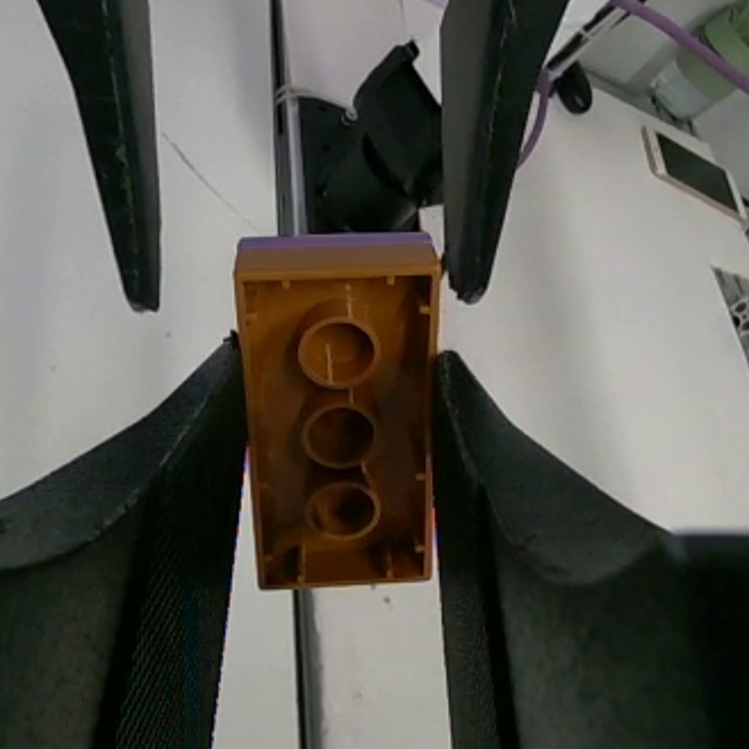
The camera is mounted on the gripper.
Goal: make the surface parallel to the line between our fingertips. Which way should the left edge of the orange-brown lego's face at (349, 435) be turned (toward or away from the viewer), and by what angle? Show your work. Normal (right, down, forward): [0.06, 0.49, -0.87]
Line between the fingertips: [1.00, 0.01, -0.01]
Result: turn it away from the viewer by 4°
